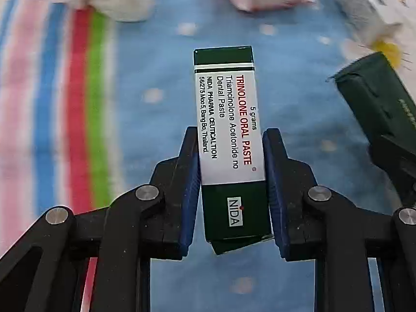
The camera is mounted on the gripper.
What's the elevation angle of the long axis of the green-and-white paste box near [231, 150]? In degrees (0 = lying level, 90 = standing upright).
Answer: 10 degrees
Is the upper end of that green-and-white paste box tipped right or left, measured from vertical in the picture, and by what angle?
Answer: left by 5 degrees
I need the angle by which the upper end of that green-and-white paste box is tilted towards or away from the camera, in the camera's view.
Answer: away by 3 degrees
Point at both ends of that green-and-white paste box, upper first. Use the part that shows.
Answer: [221, 46] and [241, 253]
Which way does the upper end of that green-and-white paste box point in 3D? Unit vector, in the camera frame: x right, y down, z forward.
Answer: x=-0.08, y=-1.00, z=0.04
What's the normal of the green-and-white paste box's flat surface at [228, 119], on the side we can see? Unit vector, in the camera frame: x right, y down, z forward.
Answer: x=-0.01, y=-0.08, z=-1.00
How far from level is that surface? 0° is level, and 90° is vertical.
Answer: 12 degrees
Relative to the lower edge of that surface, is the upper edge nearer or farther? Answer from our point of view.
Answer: farther
